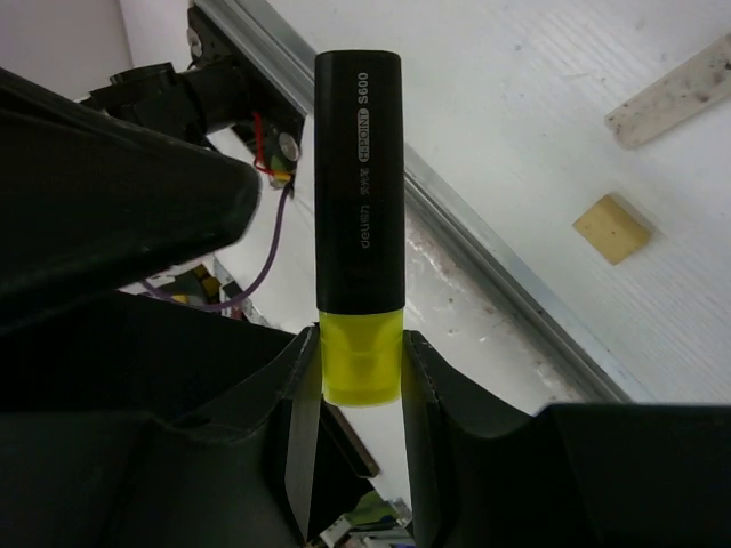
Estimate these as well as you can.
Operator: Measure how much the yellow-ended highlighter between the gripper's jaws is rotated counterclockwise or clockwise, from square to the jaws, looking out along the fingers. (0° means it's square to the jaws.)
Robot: 0°.
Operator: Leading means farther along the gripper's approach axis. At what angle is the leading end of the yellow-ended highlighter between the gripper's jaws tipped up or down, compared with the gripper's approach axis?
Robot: Up by 53°.
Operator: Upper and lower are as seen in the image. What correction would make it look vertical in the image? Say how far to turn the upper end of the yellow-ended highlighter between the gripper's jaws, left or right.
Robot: Turn it right by 1°.
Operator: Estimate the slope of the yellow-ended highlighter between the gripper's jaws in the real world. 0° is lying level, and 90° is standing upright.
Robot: 20°.
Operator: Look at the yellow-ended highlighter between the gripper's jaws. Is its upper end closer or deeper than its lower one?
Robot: Closer.
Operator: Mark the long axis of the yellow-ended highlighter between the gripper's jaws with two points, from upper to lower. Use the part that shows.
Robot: <356, 51> and <361, 404>
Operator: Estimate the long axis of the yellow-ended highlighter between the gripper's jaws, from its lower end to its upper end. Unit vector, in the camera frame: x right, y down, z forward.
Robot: (-0.01, -0.98, -0.21)
